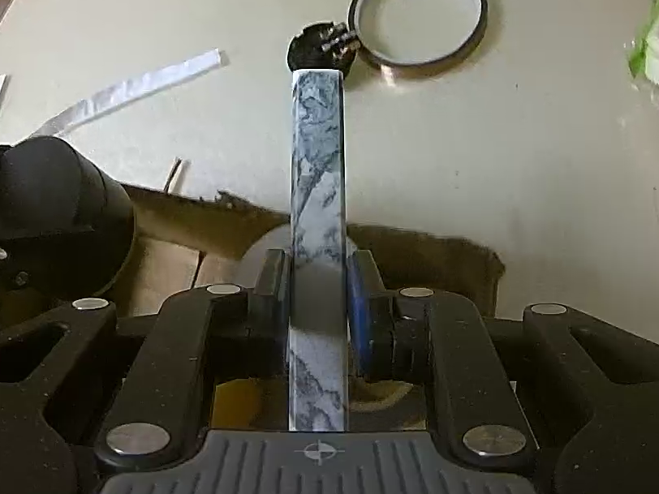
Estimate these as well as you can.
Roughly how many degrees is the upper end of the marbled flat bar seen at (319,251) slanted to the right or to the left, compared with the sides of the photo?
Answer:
0 degrees.
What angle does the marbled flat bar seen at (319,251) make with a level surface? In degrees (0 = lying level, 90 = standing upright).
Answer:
0 degrees.
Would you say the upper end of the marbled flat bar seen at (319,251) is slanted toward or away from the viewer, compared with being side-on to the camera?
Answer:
Away from the viewer.
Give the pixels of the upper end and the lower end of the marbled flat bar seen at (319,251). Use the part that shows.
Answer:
(318,69) and (319,431)
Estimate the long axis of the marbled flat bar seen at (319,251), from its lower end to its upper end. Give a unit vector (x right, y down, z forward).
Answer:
[-0.01, -0.94, 0.34]
